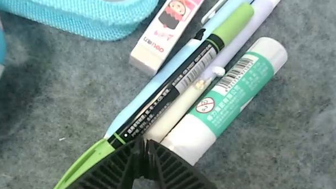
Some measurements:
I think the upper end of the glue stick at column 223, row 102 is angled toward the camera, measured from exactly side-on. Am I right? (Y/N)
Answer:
N
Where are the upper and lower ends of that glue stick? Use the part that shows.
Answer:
column 277, row 41 and column 174, row 157
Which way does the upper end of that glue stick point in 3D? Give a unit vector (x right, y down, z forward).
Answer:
[0.67, -0.71, 0.21]
